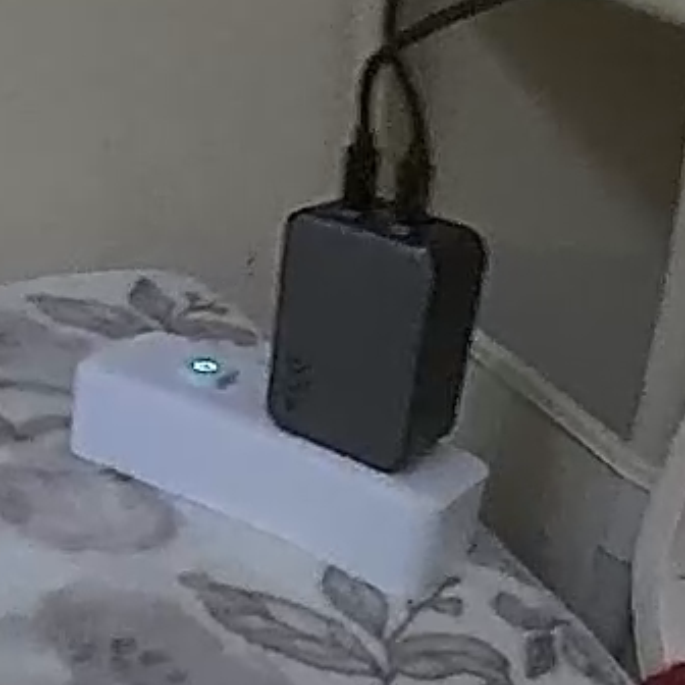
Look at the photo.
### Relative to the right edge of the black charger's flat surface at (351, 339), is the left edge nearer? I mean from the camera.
No

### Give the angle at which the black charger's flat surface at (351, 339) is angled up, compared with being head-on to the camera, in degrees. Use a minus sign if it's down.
-17

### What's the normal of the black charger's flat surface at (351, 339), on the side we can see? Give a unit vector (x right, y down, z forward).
[-0.36, 0.28, -0.89]

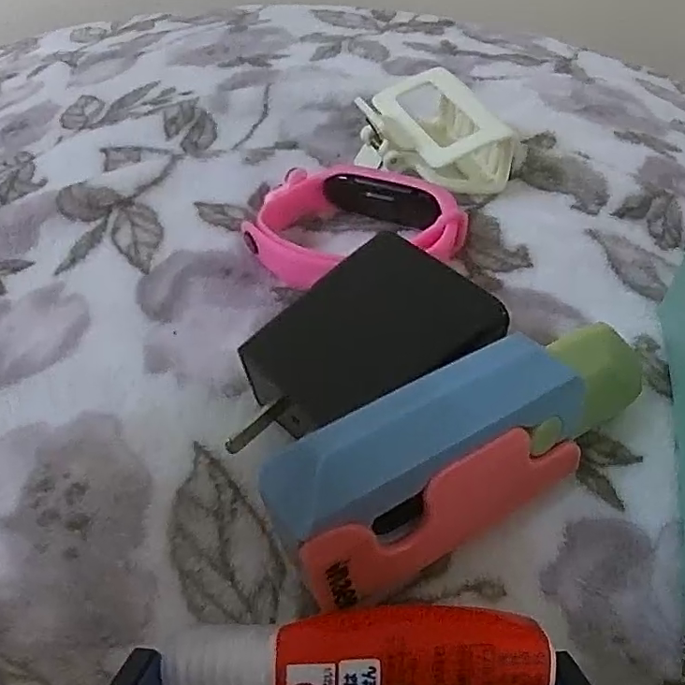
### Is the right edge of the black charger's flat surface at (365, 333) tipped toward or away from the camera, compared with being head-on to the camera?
Toward

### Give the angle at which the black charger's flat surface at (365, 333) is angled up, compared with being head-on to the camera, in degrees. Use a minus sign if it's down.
37

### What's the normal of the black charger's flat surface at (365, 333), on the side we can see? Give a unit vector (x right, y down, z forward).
[-0.15, -0.58, -0.80]

